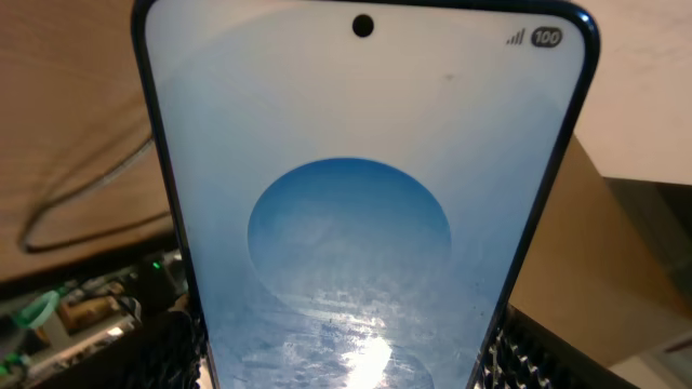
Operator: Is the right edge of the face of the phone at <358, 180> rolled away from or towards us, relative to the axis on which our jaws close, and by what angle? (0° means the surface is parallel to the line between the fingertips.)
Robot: Towards by 2°.
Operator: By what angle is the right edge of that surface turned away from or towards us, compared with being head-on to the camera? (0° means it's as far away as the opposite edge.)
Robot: Towards by 1°.
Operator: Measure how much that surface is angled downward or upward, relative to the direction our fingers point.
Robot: Down by 1°.
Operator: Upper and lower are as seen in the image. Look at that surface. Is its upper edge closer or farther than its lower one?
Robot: Closer.
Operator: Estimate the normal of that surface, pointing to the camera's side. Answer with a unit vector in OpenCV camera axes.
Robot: (-0.05, 0.45, -0.89)
